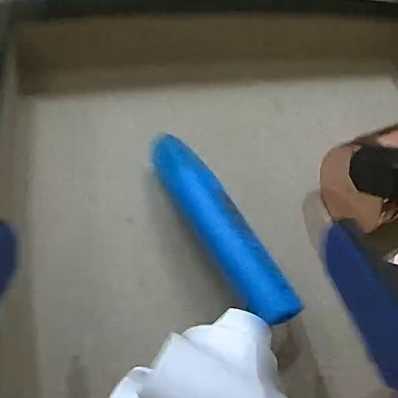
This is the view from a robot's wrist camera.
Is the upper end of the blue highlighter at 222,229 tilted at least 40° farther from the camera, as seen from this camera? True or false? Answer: False.
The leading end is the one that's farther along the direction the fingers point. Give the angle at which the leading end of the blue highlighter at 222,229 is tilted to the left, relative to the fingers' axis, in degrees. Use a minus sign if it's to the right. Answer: 28
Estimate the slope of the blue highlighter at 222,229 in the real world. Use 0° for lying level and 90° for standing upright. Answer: 7°.
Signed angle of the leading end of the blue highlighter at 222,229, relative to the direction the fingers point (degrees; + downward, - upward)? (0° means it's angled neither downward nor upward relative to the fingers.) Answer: -27
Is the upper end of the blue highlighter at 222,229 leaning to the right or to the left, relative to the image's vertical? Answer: Left.
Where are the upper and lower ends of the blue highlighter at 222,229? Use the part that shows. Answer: 160,135 and 285,322
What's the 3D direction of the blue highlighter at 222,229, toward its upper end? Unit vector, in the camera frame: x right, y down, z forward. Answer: [-0.48, -0.74, 0.47]
